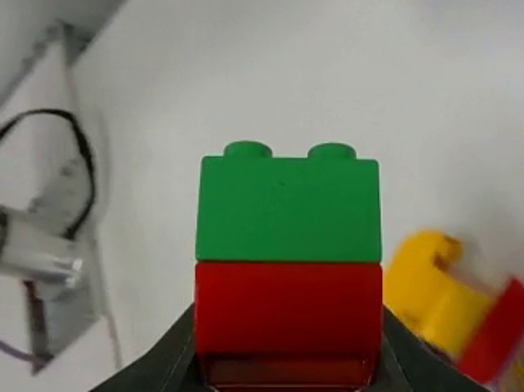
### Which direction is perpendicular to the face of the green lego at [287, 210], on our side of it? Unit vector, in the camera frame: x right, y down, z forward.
(0.02, -0.34, -0.94)

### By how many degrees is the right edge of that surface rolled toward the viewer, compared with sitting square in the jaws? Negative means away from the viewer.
-4

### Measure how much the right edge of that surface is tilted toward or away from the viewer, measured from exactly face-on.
away by 4°

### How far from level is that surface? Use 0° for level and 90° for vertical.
44°

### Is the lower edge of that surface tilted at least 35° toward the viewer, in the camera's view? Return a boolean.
false

